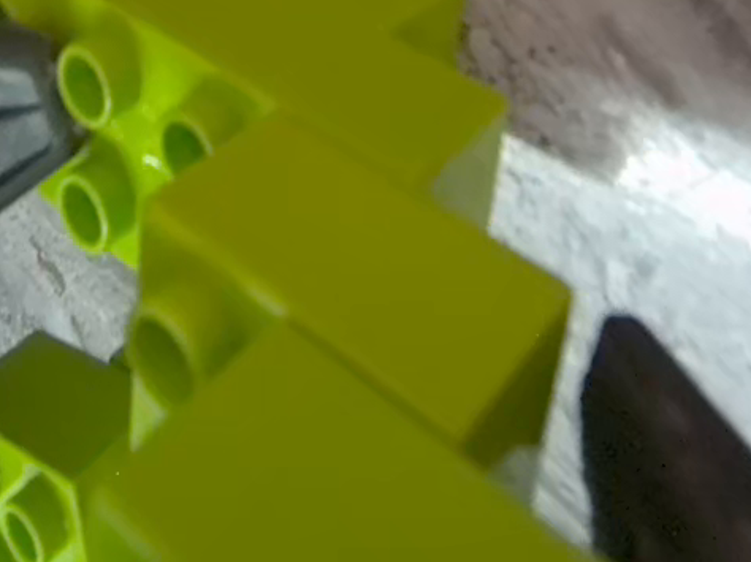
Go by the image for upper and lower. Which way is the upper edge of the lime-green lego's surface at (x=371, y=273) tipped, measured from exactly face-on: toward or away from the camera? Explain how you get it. Normal (right, down, forward): x=0.09, y=-0.63, z=-0.77
Result: Away.
